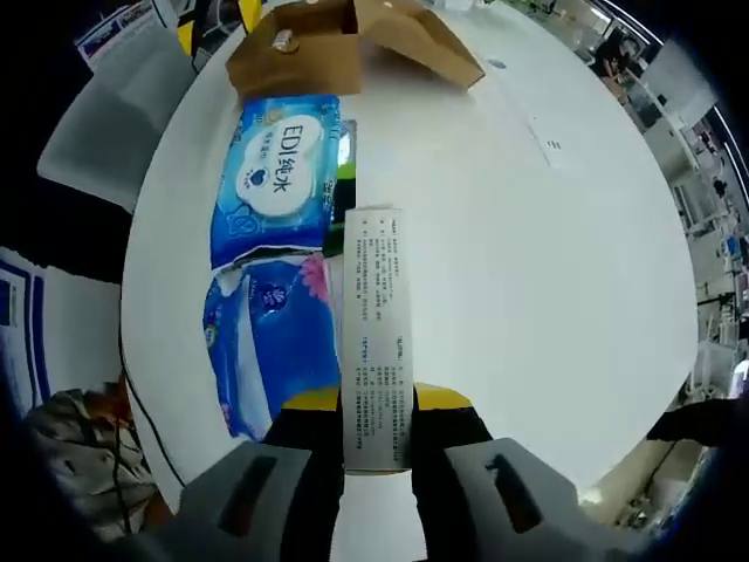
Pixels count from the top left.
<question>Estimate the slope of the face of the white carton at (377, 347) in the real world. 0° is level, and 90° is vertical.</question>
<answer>11°</answer>
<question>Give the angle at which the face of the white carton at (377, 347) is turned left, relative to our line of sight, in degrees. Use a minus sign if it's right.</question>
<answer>0</answer>
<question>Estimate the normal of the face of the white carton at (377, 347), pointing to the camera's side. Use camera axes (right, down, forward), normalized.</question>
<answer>[-0.01, -0.39, -0.92]</answer>
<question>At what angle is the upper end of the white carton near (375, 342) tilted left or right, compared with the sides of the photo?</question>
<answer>0°</answer>
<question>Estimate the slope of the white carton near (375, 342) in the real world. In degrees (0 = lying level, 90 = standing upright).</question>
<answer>11°</answer>
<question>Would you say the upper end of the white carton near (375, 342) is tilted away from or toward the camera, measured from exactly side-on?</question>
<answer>away</answer>
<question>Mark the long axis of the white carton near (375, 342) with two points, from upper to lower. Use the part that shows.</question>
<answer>(375, 207) and (374, 474)</answer>
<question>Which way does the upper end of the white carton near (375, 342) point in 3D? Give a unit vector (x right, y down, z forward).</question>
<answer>[0.00, -0.92, 0.39]</answer>
